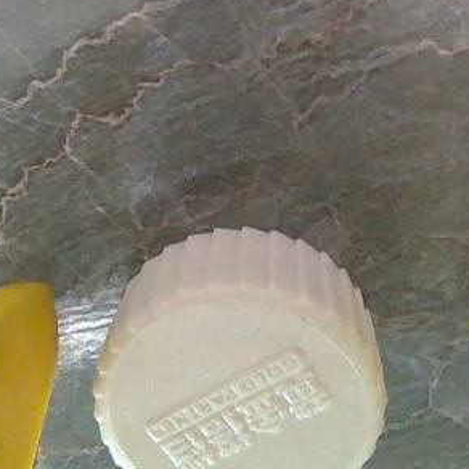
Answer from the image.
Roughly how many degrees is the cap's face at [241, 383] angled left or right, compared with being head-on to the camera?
left by 4°

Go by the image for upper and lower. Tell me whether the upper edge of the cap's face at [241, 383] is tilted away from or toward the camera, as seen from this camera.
toward

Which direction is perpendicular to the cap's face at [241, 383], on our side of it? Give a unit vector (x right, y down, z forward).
[-0.06, 0.49, -0.87]

